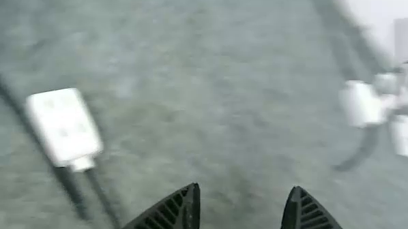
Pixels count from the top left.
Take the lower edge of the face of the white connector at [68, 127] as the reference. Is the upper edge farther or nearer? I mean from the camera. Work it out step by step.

Normal (right, down, forward): (0.46, -0.33, -0.82)
Result: Farther

